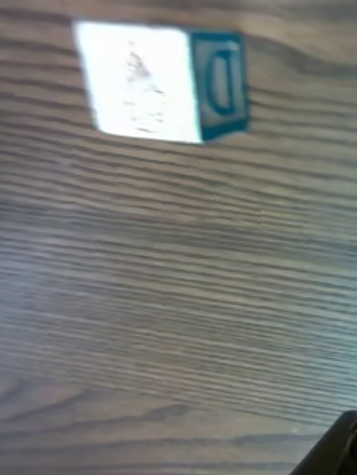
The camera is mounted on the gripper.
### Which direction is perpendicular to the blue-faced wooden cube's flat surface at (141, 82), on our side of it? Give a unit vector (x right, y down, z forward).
x=-0.55, y=0.37, z=-0.75

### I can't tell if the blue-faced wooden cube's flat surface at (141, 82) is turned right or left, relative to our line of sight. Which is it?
left

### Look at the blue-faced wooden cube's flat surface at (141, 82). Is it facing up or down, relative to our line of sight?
down

